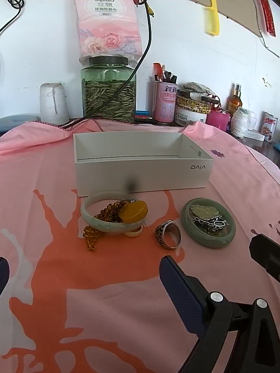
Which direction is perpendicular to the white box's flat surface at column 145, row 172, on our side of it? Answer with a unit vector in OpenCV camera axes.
[0.30, 0.59, -0.75]
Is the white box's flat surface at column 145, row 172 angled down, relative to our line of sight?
yep
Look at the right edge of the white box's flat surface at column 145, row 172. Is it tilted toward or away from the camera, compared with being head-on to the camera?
away
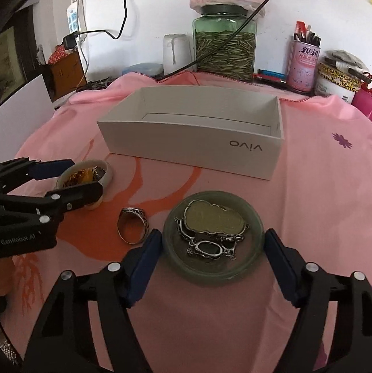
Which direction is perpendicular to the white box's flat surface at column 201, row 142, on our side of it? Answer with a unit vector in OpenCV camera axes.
[-0.33, 0.76, -0.56]
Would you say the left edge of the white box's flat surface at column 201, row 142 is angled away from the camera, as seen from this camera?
yep
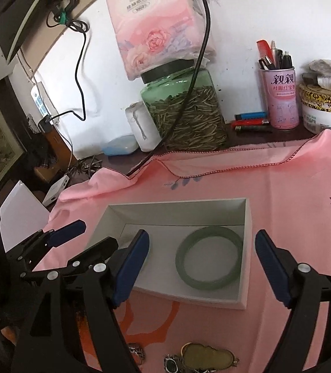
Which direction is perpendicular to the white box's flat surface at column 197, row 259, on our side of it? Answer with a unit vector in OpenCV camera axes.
[-0.46, -0.66, -0.59]
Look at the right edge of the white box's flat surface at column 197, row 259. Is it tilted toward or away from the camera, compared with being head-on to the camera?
toward
